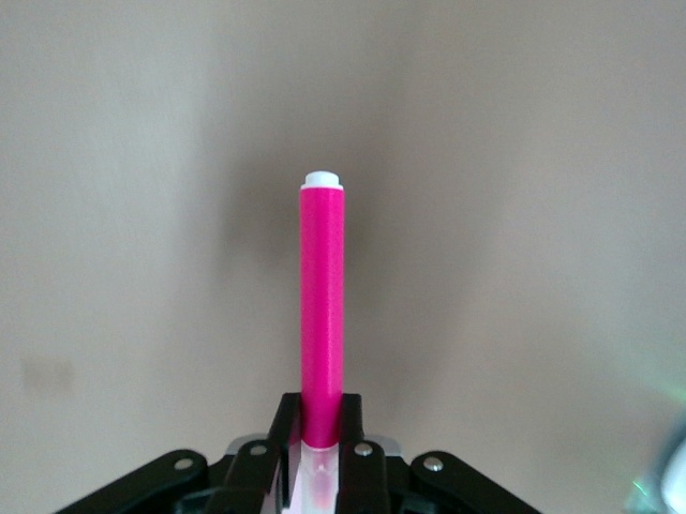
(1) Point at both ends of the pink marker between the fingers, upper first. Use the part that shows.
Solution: x=323, y=171 and x=321, y=448
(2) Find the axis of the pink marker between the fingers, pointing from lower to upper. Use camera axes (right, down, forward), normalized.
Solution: (0.01, -1.00, -0.01)
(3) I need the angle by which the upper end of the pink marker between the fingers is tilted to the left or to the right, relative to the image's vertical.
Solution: 0°
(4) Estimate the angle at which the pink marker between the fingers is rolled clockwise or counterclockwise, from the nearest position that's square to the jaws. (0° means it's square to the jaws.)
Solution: CW by 2°
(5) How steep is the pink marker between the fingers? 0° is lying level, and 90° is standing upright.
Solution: 14°
